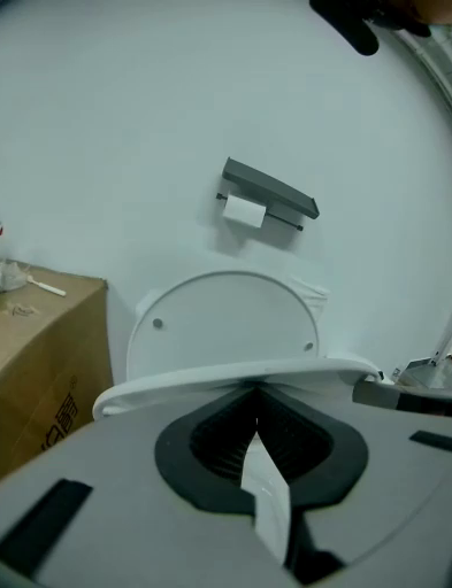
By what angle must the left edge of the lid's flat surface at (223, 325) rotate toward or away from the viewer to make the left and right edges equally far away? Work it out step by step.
Normal (right, down, forward): x=0.13, y=0.21, z=-0.97
Result: turn it 8° away from the viewer
